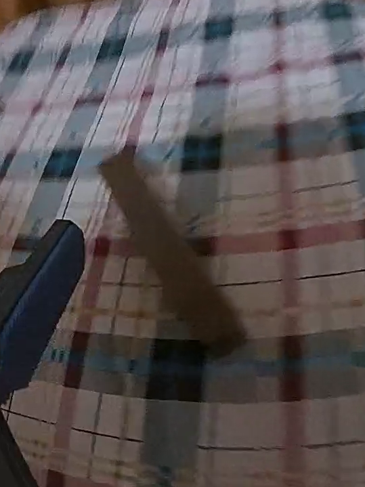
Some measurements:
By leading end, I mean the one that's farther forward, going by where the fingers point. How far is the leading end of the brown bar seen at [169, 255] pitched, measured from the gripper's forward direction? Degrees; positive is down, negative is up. -24
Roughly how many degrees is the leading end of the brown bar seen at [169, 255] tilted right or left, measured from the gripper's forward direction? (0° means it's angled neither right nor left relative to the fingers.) 34° left
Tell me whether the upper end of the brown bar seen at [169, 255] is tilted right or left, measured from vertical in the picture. Left
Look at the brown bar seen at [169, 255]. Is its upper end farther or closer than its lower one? Farther
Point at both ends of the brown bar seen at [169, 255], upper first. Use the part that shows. [112, 155] and [232, 350]
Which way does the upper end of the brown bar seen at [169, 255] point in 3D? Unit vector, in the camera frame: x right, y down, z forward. (-0.46, -0.73, 0.51)
